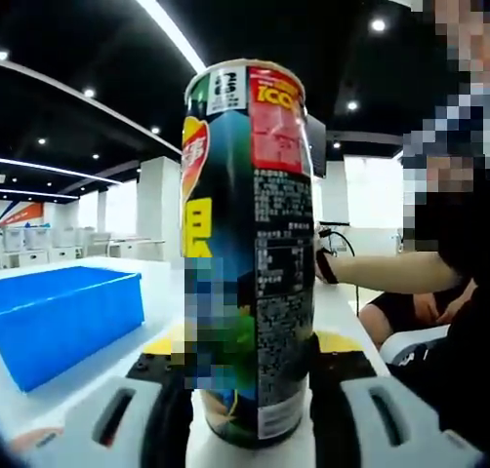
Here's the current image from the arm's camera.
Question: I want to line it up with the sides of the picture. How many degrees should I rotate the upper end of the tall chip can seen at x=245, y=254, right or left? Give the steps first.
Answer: Ends: upper x=240, y=58; lower x=253, y=447
Result: turn it right by 2°

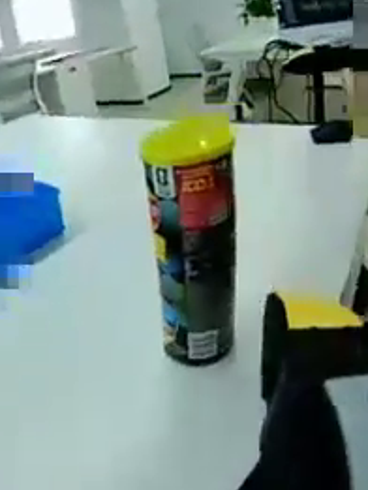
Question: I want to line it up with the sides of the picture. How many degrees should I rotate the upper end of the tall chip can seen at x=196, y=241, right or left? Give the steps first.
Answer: Ends: upper x=184, y=118; lower x=200, y=364
Result: turn it right by 4°

